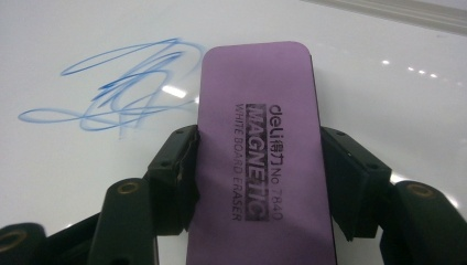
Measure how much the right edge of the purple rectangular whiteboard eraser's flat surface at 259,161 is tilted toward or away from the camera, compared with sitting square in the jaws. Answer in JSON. {"direction": "toward", "degrees": 7}
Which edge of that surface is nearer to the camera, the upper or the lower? Lower
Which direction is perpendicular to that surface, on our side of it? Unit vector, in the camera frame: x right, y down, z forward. x=-0.11, y=-0.30, z=-0.95
